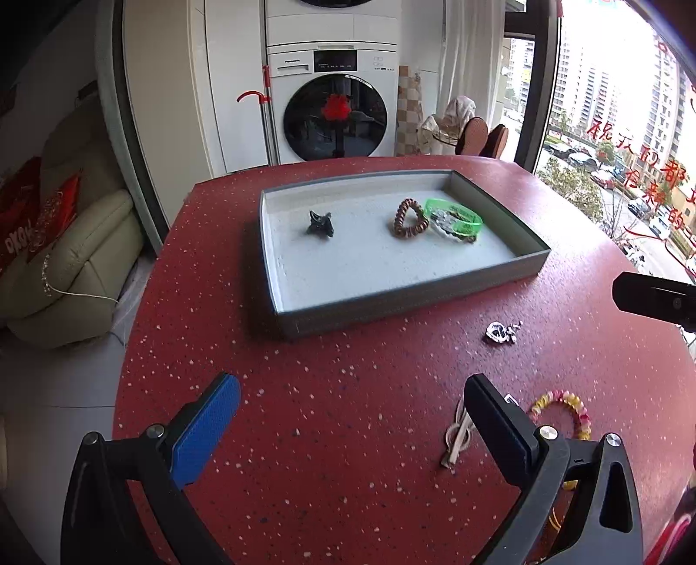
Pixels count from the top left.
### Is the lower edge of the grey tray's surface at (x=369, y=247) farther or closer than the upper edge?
Closer.

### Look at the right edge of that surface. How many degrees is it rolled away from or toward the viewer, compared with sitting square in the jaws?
Toward by 1 degree.

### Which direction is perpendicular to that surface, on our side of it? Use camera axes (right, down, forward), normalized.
x=-0.02, y=-0.70, z=-0.71

